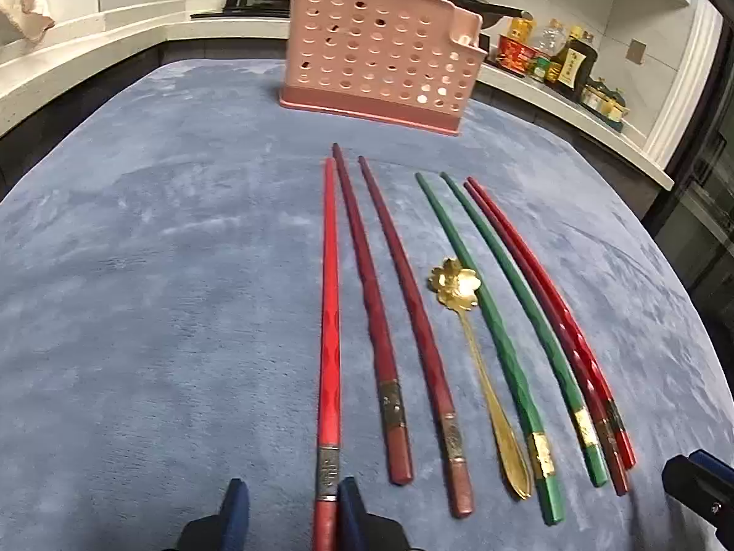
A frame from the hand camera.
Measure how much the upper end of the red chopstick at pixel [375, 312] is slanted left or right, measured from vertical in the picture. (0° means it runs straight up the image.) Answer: 11 deg left
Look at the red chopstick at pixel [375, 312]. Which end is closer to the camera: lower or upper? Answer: lower
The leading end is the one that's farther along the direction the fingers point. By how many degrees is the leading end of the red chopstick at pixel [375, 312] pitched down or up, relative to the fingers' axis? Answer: 47 deg up
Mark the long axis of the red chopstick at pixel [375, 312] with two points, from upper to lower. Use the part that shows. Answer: [334, 143] and [402, 485]
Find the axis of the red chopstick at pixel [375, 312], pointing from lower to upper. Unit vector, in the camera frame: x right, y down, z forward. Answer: (-0.14, -0.70, 0.70)
